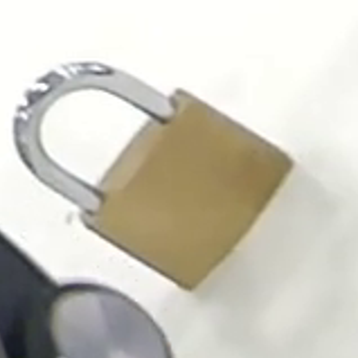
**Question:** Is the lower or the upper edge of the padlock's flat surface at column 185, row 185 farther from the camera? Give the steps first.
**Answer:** Normal (right, down, forward): (0.25, 0.39, -0.89)
Result: lower

